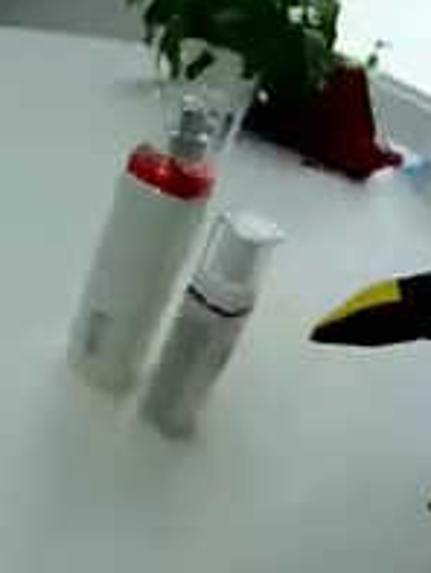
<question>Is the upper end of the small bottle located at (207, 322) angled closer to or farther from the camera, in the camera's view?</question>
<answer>closer</answer>
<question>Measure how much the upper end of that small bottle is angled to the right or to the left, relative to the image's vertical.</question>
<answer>23 deg right</answer>
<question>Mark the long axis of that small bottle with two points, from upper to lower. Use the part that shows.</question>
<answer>(252, 213) and (160, 430)</answer>
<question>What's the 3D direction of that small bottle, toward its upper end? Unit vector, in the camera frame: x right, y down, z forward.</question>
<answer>(0.35, -0.85, -0.40)</answer>
